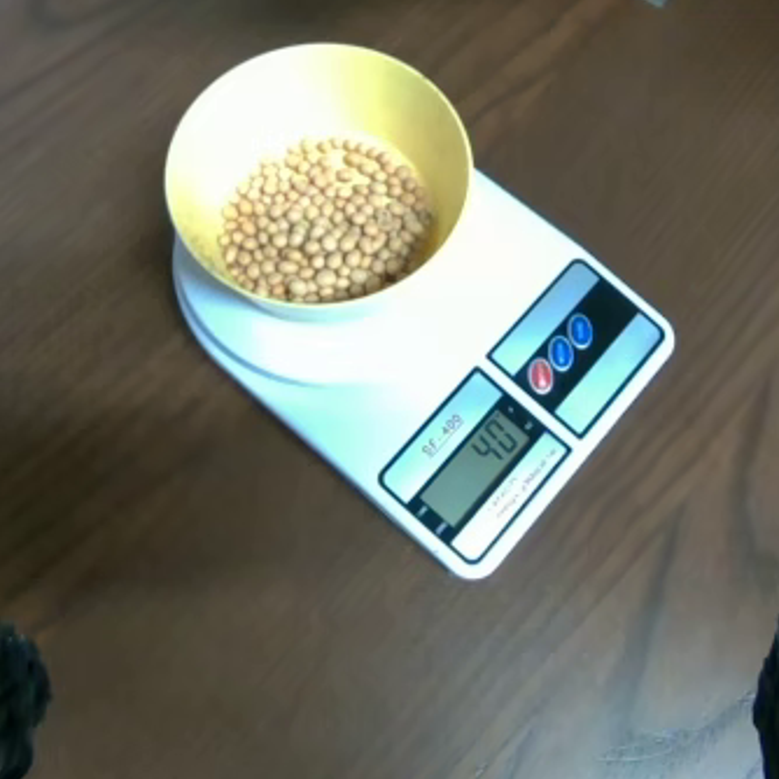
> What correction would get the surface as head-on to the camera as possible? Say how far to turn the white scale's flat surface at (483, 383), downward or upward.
turn it down by 16 degrees
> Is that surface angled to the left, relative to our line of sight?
no
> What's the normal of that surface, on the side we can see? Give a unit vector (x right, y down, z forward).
[0.08, -0.27, -0.96]
